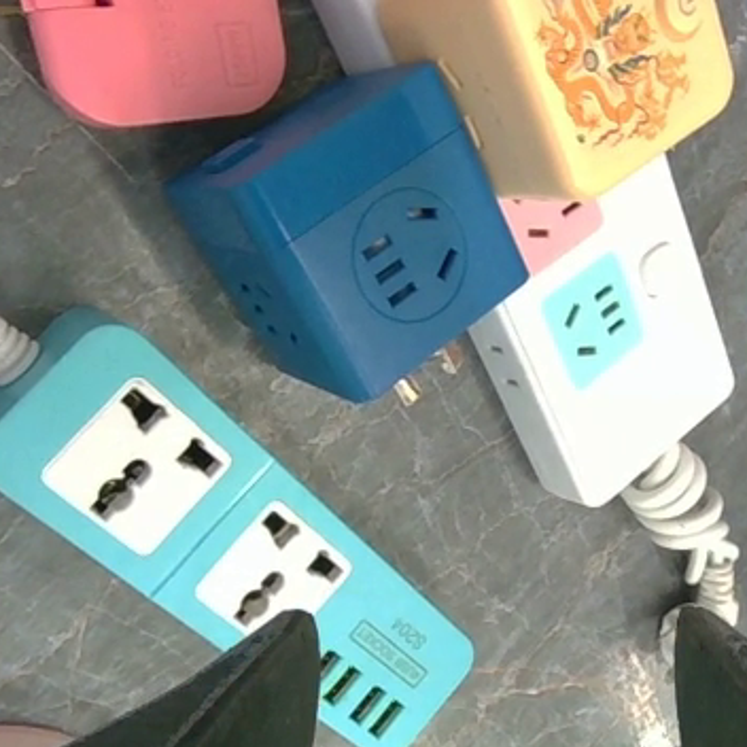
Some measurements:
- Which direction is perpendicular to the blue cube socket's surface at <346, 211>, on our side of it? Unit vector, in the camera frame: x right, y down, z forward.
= (0.44, 0.17, -0.88)
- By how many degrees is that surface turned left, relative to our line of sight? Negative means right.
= -25
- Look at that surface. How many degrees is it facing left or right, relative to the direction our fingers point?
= 38 deg right
